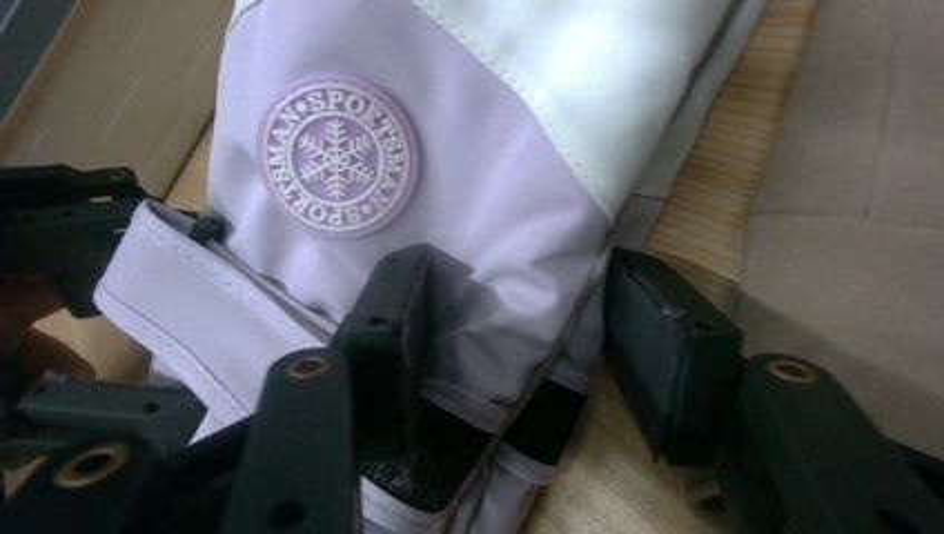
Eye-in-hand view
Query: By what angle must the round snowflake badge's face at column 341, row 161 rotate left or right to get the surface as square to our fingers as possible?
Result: Turn it 10° right.
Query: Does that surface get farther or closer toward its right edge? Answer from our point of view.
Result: Closer.
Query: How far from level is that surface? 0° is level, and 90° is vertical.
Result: 40°.
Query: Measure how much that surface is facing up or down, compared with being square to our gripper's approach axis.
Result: 4° up.
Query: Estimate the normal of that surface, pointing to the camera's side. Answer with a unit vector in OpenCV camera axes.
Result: [-0.17, 0.24, -0.96]
